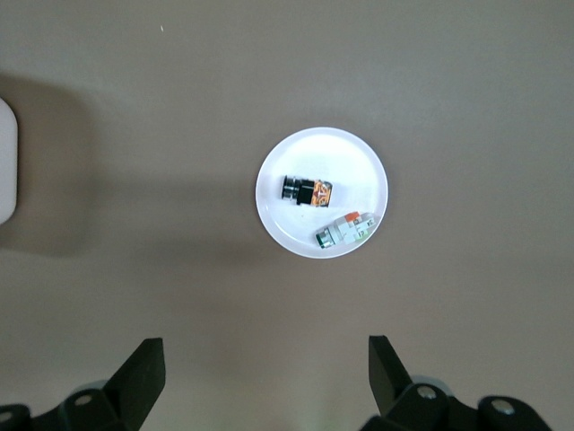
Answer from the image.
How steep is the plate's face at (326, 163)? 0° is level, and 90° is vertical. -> 2°
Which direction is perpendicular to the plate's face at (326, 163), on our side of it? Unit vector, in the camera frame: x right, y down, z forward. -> [-0.05, 0.24, -0.97]
